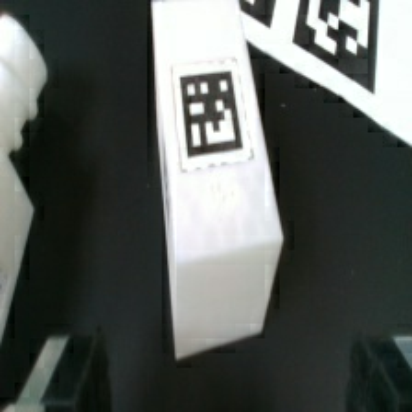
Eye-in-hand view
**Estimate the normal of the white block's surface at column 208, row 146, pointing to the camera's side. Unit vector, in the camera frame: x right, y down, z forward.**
[0.10, -0.46, -0.88]

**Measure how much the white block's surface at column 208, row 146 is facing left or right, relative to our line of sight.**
right by 8 deg

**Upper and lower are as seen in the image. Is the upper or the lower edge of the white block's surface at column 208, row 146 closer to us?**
the lower edge

